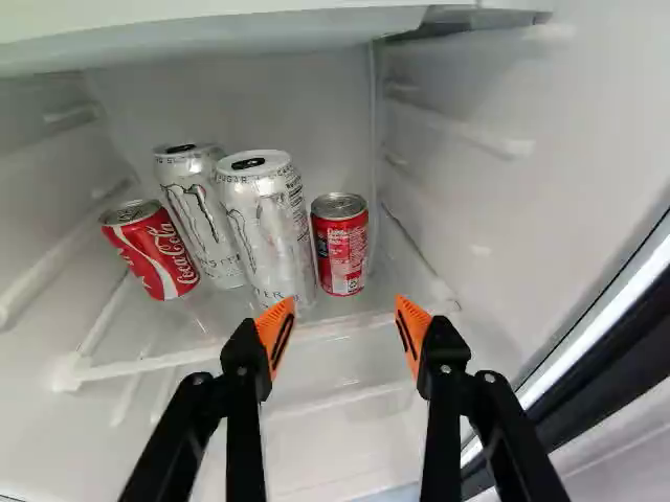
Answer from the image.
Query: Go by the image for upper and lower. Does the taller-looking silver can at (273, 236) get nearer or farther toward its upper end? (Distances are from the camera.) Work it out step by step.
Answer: Ends: upper (249, 151); lower (294, 314)
Axis, lower to upper (right, down, forward): x=-0.08, y=-0.82, z=-0.57
Result: nearer
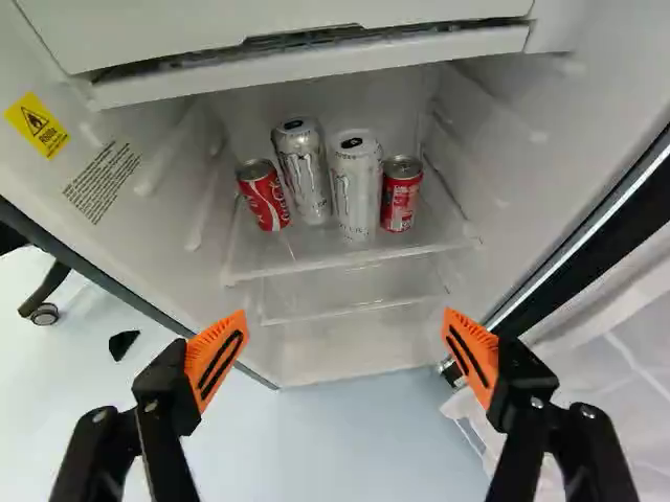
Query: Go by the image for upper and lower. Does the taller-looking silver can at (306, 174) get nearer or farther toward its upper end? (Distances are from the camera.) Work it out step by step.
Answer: Ends: upper (294, 117); lower (317, 224)
Axis, lower to upper (right, down, forward): x=-0.11, y=-0.66, z=-0.74
Result: nearer
